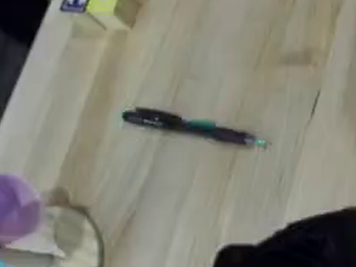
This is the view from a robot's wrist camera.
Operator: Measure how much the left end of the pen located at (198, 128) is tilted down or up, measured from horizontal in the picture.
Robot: 13° up.
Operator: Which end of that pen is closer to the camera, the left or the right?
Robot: Right.
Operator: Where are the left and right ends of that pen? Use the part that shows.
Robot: (123, 111) and (267, 144)
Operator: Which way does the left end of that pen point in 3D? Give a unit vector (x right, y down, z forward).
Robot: (-0.81, -0.18, 0.56)
